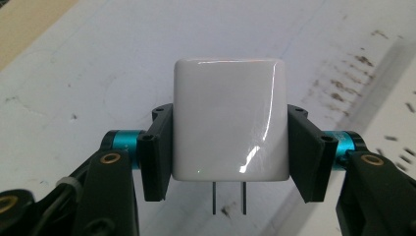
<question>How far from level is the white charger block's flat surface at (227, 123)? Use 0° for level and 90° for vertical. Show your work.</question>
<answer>Normal (right, down, forward): (-0.04, -0.07, -1.00)
Up: (-0.05, -0.25, -0.97)
Result: 10°</answer>
